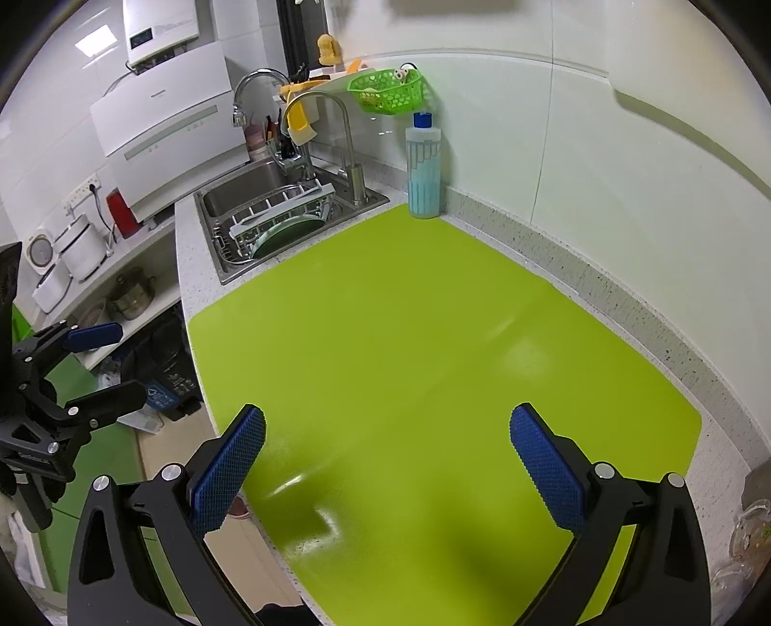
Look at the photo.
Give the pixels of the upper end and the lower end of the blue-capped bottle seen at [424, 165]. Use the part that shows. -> [424, 112] and [422, 218]
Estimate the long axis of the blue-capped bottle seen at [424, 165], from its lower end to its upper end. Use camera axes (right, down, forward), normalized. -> x=-0.04, y=-0.72, z=-0.70
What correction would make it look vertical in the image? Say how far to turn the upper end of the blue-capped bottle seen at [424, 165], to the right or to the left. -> turn it 1 deg left
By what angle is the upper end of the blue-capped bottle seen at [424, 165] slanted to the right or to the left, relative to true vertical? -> 3 deg right
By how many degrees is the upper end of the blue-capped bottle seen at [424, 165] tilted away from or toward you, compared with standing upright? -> 4 deg away
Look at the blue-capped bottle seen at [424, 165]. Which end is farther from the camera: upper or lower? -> lower
